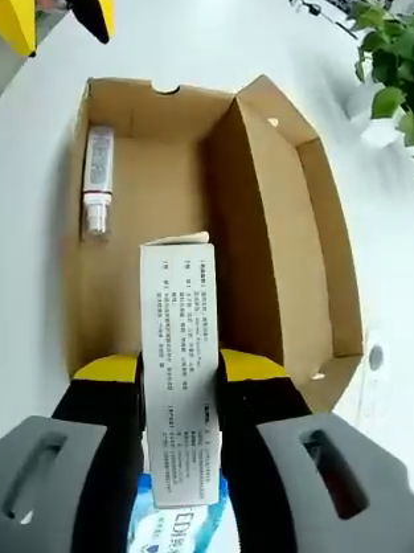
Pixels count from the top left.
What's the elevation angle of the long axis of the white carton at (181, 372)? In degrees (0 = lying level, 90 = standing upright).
3 degrees

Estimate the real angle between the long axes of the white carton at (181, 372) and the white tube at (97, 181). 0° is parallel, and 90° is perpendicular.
2 degrees

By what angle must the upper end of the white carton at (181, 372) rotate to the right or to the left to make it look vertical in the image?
turn it right by 2 degrees

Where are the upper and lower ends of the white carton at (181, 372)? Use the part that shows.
(177, 234) and (186, 507)

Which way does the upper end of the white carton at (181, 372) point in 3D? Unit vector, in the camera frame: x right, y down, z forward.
(-0.05, -0.99, 0.11)

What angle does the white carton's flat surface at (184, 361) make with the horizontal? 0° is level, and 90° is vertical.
12 degrees

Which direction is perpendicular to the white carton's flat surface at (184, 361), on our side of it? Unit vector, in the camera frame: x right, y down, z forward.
(0.16, -0.12, -0.98)

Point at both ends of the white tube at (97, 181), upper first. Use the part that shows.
(102, 127) and (95, 235)

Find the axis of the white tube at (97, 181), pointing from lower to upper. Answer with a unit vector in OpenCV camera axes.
(-0.06, -0.99, 0.08)

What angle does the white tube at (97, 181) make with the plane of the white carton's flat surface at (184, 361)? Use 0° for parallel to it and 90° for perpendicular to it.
2 degrees

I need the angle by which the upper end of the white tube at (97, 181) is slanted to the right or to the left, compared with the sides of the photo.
right by 4 degrees

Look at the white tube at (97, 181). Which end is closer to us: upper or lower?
lower

